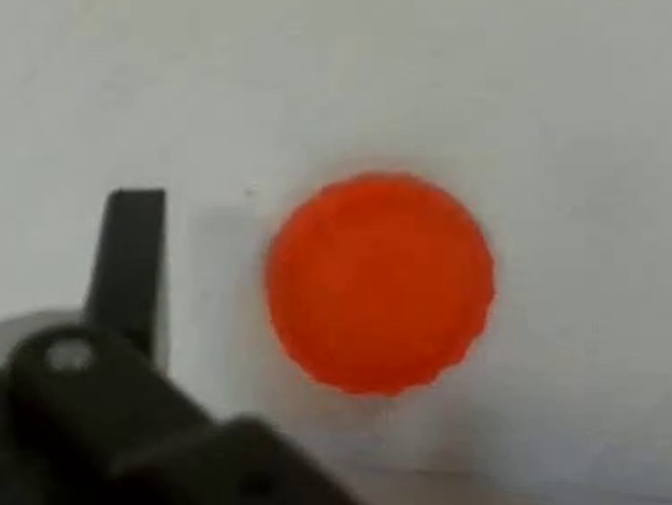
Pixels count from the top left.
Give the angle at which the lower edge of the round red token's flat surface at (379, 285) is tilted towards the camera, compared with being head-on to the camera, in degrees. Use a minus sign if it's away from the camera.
-25
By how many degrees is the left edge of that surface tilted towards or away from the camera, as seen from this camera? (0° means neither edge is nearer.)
towards the camera by 11°
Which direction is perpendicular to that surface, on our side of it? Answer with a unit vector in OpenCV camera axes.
x=0.14, y=0.39, z=-0.91
